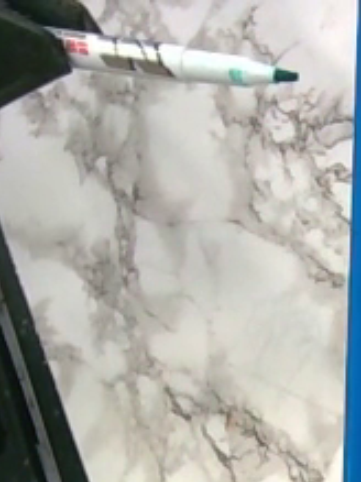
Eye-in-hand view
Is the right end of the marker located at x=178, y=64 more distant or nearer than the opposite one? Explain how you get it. Ends: right x=298, y=79; left x=50, y=47
Axis, left to right (right, down, forward): x=0.85, y=0.12, z=-0.51
Result: Nearer
